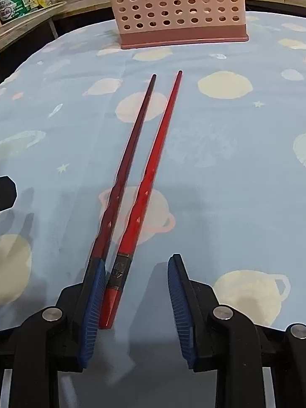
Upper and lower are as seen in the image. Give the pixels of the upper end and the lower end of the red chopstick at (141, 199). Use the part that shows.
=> (180, 70) and (102, 328)
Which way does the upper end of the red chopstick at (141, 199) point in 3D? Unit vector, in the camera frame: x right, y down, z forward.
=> [0.22, -0.81, 0.55]
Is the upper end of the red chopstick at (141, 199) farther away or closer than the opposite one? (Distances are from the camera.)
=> farther away
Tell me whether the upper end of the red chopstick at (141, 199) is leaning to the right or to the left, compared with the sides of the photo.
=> right
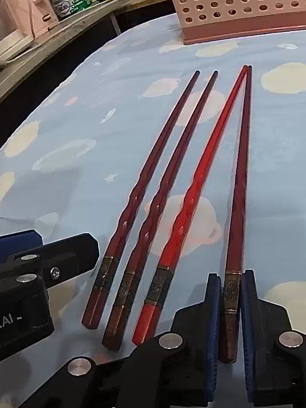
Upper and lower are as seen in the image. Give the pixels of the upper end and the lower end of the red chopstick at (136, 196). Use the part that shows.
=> (198, 70) and (88, 328)
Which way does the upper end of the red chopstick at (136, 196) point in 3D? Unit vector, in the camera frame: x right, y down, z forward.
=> [0.31, -0.79, 0.53]
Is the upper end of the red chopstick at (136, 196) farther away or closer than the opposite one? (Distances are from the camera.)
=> farther away
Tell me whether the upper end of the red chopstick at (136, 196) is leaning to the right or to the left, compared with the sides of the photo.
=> right
